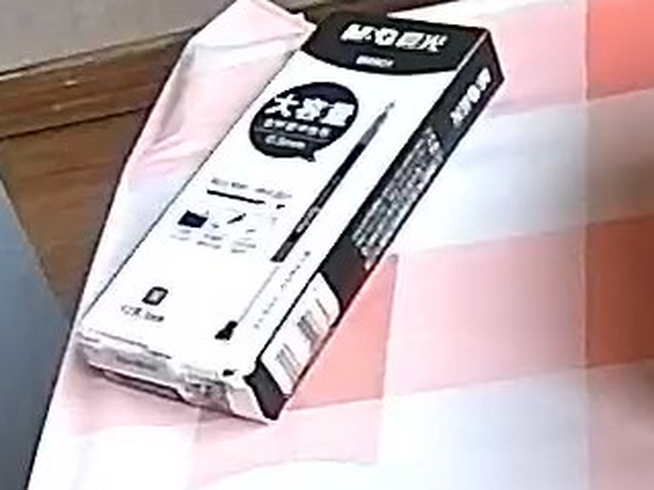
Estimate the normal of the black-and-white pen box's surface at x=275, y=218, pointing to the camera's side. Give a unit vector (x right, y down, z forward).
[-0.28, -0.72, -0.63]

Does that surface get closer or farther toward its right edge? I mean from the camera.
closer

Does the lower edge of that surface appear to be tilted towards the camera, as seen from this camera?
yes

